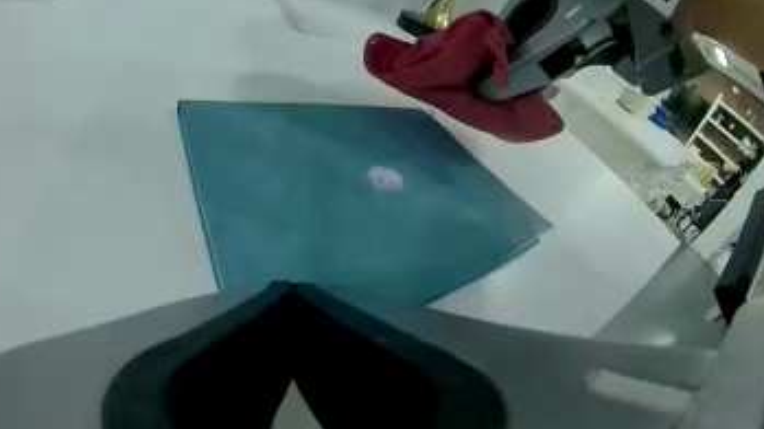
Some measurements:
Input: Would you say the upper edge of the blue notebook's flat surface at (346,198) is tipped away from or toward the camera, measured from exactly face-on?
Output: Away from the camera.
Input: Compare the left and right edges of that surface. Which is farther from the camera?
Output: The right edge.
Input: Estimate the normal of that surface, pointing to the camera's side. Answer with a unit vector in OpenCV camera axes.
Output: (0.44, -0.65, -0.62)
